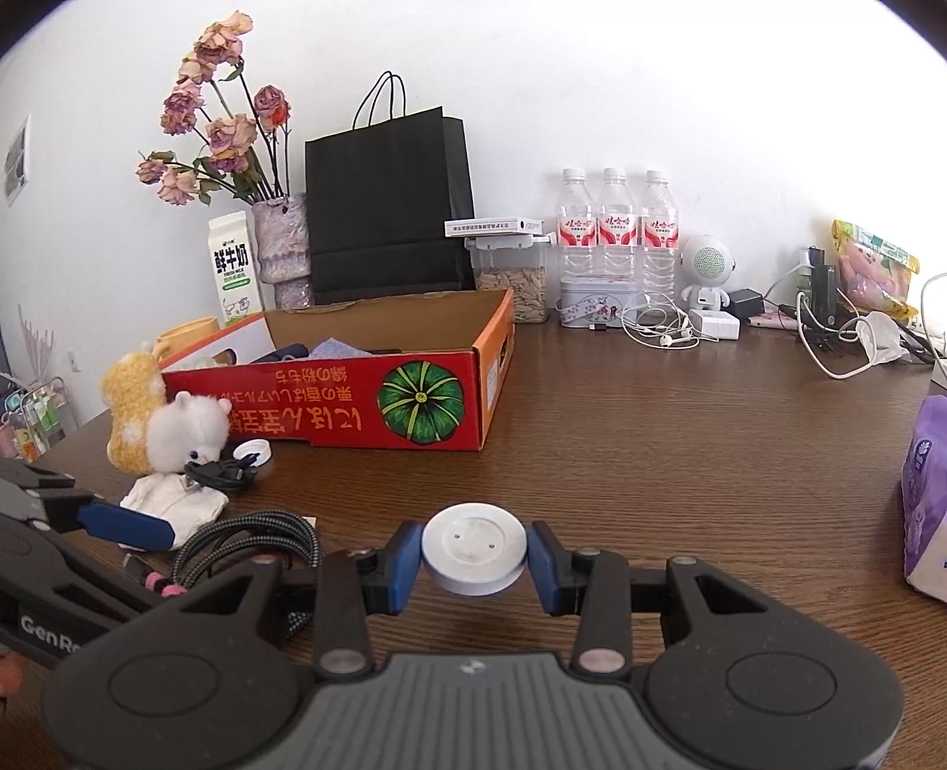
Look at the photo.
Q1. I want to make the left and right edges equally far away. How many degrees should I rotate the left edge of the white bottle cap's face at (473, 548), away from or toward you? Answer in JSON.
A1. {"turn": "away", "degrees": 4}

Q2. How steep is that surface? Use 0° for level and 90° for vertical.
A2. 8 deg

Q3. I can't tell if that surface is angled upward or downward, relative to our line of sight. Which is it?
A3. Up

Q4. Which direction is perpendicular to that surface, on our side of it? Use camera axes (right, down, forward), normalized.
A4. (0.05, -0.91, -0.42)

